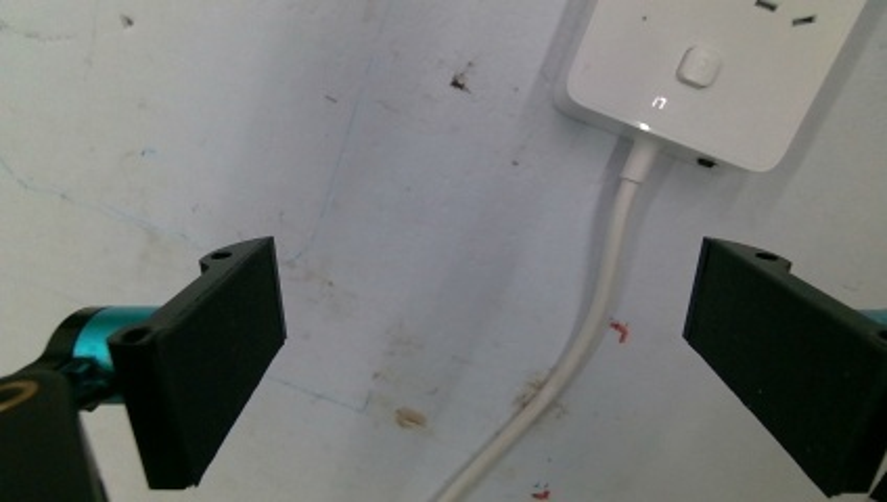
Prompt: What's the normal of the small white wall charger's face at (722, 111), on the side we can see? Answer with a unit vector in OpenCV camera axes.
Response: x=-0.07, y=0.17, z=-0.98

